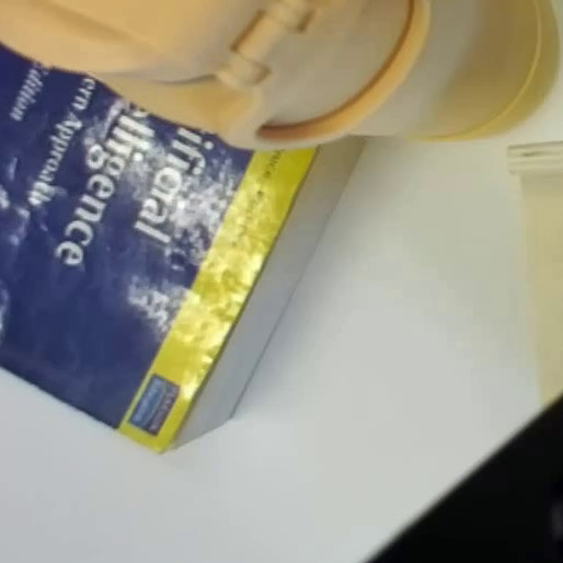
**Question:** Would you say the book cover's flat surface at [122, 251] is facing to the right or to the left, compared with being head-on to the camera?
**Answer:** left

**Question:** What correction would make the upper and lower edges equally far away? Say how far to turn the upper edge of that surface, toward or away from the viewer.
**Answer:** turn it 6° away from the viewer

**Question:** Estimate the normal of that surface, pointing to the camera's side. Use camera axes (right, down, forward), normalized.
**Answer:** [-0.49, 0.12, -0.87]

